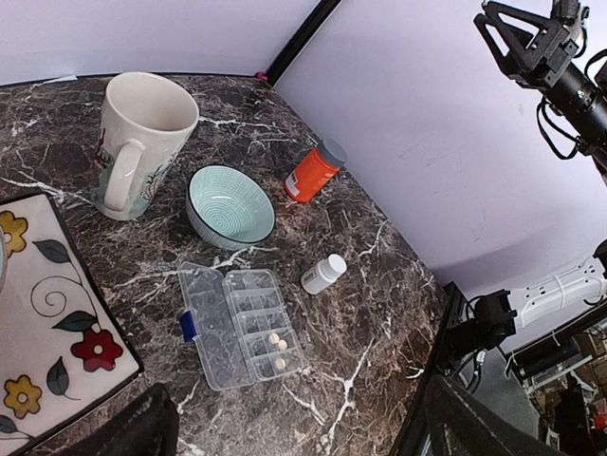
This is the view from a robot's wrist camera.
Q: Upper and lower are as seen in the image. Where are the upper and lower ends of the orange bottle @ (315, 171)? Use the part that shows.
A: (339, 145) and (291, 197)
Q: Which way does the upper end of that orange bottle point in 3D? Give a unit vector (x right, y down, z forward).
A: (0.59, -0.56, -0.59)
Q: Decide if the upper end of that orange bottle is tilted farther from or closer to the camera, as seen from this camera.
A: Closer.
